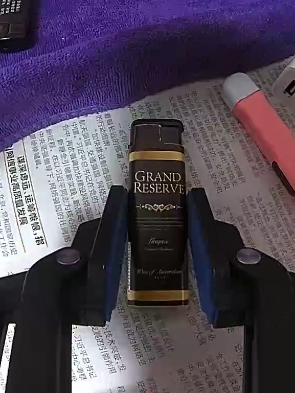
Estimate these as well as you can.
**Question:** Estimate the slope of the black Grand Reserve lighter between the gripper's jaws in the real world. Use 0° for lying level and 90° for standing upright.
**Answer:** 3°.

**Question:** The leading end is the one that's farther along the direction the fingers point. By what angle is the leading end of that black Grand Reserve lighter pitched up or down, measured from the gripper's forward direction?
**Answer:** Up by 49°.

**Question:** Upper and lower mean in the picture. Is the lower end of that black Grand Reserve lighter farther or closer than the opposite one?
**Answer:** Closer.

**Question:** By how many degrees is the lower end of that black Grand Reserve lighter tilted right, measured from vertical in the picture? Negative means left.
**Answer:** 2

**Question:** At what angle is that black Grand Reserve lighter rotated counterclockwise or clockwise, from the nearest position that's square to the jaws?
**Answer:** Counterclockwise by 2°.

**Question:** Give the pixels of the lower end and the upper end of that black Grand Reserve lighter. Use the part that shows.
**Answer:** (160, 306) and (154, 119)

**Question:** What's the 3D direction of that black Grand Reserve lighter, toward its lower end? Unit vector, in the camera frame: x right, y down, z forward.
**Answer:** [0.02, 0.98, -0.20]

